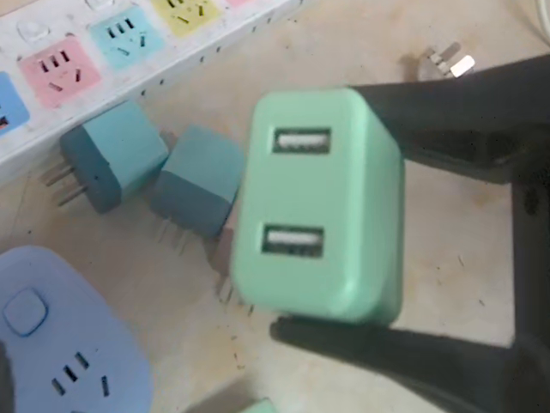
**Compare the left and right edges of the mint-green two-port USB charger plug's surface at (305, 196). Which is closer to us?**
Right

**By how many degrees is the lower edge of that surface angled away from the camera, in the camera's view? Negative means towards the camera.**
-11

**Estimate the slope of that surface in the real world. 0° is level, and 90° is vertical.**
36 deg

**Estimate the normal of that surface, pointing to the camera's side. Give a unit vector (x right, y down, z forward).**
[-0.39, -0.17, -0.91]

